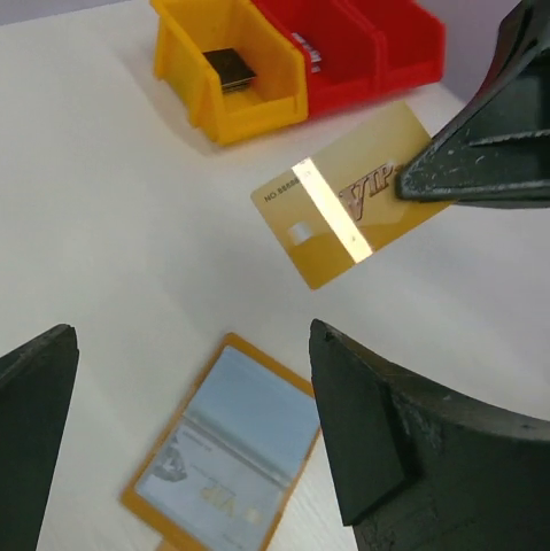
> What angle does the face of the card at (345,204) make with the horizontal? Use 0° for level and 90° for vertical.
30 deg
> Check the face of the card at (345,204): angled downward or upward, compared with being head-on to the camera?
up
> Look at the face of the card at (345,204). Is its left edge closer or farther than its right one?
closer
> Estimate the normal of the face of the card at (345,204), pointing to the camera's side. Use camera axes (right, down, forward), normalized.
[0.09, -0.08, -0.99]
